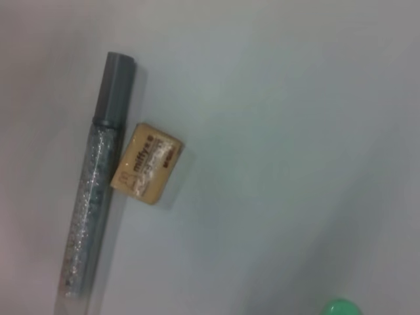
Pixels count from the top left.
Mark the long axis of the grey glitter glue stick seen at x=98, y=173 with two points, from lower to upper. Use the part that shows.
x=71, y=298 and x=122, y=54
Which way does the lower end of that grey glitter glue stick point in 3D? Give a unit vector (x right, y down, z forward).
(-0.23, 0.97, 0.10)
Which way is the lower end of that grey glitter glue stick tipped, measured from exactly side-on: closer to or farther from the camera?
farther
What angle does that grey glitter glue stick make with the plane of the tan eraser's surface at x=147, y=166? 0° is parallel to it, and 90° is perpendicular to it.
1 deg
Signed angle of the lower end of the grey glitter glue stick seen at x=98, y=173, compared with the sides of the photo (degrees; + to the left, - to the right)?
12
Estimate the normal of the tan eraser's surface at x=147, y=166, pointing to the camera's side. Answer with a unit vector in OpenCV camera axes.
(-0.05, 0.08, -1.00)
